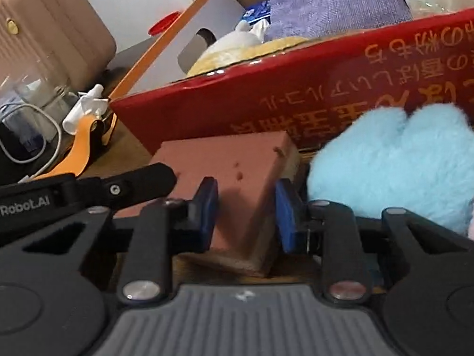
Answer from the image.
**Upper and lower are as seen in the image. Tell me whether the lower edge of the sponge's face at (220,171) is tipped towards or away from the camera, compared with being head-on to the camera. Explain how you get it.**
Normal (right, down, forward): x=-0.48, y=-0.60, z=-0.64
Result: towards

